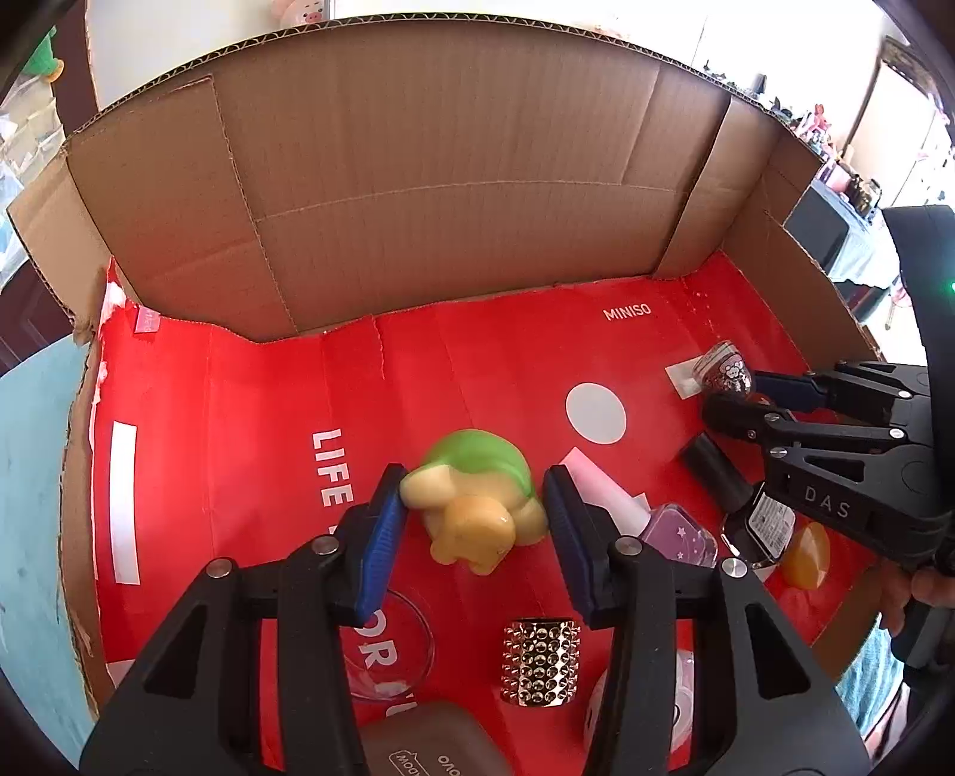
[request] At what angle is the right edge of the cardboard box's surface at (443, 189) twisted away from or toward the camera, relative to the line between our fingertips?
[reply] away by 18 degrees
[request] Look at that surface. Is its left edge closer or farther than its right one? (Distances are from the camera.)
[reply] closer
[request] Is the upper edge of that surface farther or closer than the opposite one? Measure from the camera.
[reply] closer
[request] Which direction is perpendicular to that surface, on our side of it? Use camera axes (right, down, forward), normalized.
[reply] [0.31, 0.83, -0.46]
